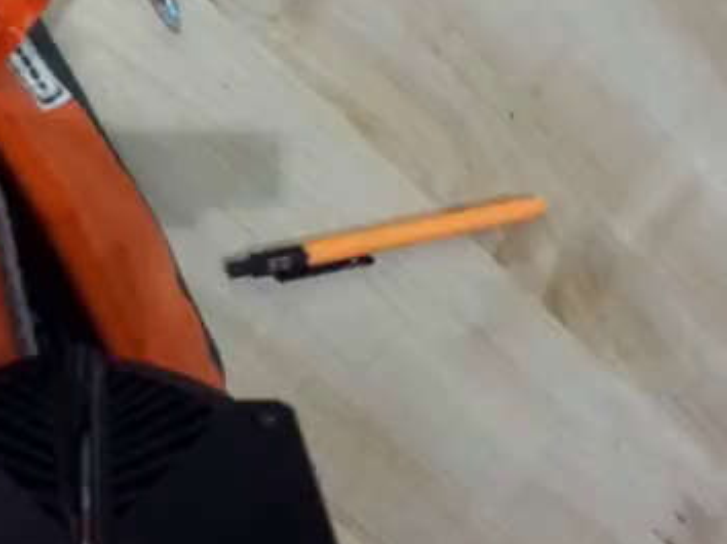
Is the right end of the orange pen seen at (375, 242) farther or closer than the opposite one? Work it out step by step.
Ends: right (545, 201); left (228, 276)
Axis, left to right (right, down, forward): x=0.85, y=-0.22, z=0.47
Result: farther
